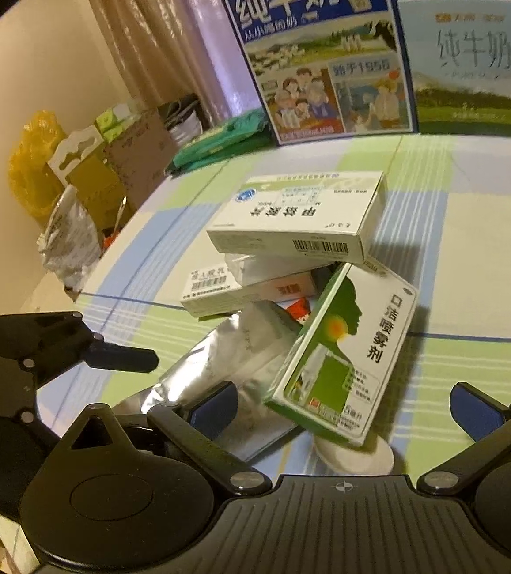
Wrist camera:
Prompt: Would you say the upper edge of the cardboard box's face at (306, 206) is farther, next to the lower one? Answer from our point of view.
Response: yes

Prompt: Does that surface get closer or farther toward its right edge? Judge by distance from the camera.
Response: closer

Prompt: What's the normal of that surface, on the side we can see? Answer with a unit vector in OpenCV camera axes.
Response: x=-0.37, y=-0.62, z=-0.69

